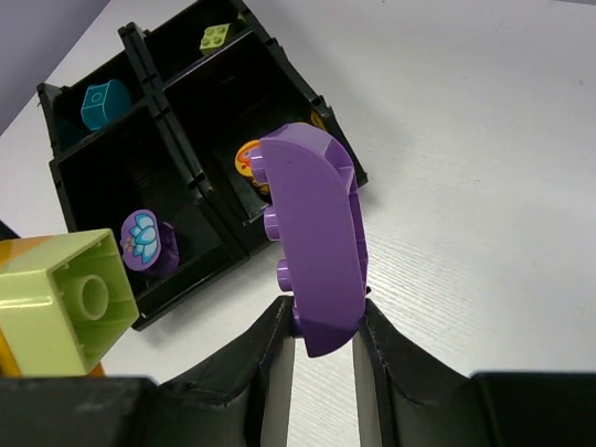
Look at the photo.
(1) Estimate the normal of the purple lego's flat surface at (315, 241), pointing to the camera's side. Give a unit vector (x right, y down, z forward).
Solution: x=-0.08, y=0.34, z=-0.94
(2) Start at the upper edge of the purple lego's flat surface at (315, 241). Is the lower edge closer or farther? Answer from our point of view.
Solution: Farther.
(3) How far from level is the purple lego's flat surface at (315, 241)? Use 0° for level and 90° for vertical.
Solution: 49 deg.
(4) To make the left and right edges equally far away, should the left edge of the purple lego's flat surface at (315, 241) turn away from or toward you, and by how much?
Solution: Turn it 3 deg toward me.
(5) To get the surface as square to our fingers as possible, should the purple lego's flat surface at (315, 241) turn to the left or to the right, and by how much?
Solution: Turn it 1 deg to the right.
